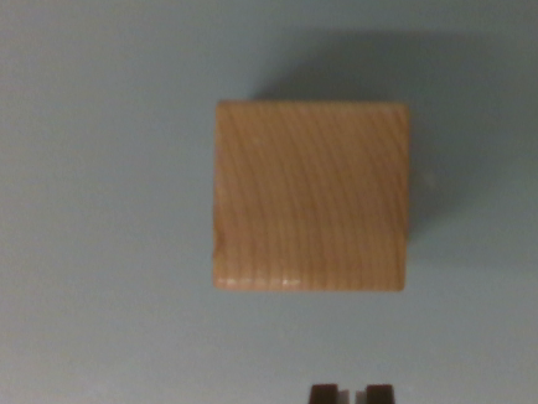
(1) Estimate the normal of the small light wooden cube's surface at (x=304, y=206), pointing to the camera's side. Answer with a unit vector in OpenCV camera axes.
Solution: (-0.12, 0.12, -0.99)
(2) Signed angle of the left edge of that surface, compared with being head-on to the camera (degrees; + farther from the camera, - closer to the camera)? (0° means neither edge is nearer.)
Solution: 4
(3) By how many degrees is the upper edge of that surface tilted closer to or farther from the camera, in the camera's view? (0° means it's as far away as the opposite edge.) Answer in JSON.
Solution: {"direction": "closer", "degrees": 7}
